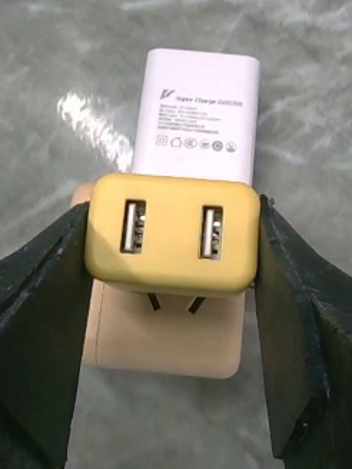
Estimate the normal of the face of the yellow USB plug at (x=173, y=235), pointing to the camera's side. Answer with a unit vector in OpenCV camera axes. x=-0.05, y=-0.16, z=-0.99
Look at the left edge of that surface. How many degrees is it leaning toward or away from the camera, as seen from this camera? 3 deg away
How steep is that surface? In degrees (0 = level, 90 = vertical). 2 deg
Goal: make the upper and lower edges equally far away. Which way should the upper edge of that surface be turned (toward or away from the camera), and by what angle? turn it 9 deg toward the camera
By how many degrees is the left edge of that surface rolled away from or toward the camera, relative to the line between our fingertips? 1 deg away
